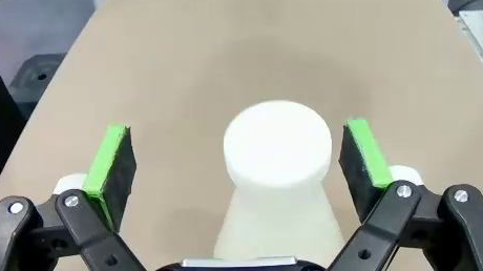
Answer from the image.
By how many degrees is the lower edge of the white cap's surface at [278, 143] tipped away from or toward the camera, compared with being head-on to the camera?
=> 36 deg toward
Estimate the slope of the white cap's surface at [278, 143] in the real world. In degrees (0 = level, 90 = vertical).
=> 2 deg
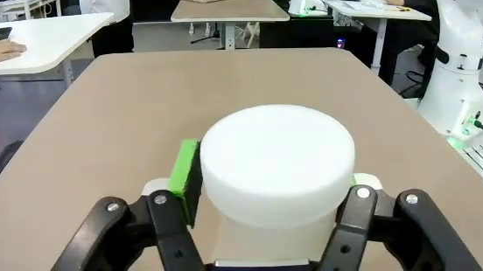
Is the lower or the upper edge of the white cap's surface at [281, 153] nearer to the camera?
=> lower
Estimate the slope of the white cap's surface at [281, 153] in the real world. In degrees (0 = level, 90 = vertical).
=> 2 deg
